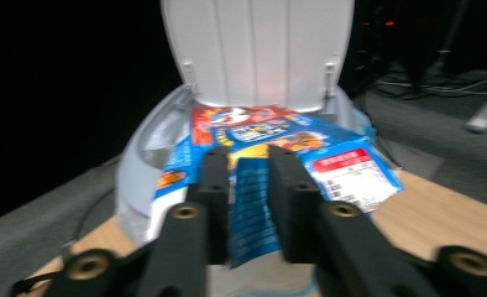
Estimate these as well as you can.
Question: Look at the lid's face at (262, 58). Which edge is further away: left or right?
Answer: Left

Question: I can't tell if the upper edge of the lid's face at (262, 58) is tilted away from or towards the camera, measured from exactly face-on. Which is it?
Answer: Towards

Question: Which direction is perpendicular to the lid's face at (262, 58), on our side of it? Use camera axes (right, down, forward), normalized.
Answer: (-0.30, 0.56, -0.77)

